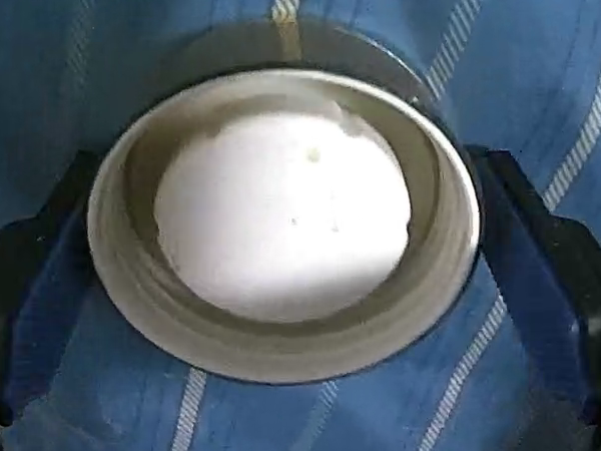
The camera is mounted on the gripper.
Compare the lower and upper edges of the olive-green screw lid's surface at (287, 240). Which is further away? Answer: Lower
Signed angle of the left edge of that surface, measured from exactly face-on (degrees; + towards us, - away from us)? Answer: 4
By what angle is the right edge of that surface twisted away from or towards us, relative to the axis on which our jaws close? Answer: 3 degrees away
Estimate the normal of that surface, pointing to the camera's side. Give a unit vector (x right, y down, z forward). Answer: x=0.09, y=0.44, z=-0.89
